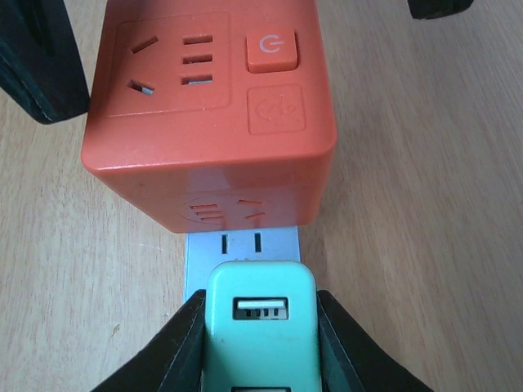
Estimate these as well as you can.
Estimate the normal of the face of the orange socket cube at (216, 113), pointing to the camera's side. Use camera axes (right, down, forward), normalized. x=-0.06, y=-0.32, z=-0.95
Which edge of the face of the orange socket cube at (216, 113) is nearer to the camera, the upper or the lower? Lower
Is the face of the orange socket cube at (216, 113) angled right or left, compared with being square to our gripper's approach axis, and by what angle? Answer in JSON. {"direction": "left", "degrees": 5}
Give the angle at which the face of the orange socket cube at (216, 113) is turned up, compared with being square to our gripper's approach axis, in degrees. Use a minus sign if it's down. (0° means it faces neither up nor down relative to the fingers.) 45
